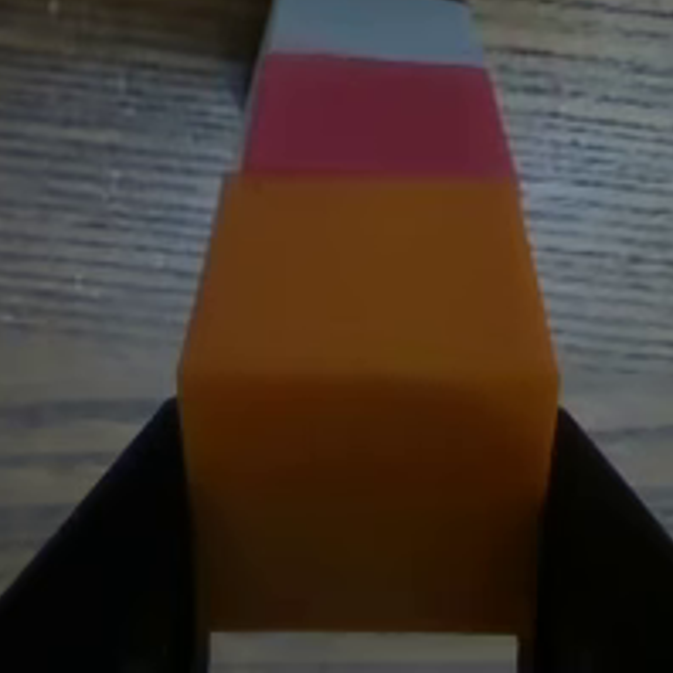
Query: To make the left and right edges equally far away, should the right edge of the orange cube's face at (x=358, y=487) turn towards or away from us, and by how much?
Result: 0 degrees
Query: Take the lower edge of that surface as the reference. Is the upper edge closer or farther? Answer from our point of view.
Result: closer
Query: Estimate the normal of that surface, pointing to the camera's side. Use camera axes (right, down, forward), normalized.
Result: x=-0.01, y=0.51, z=-0.86
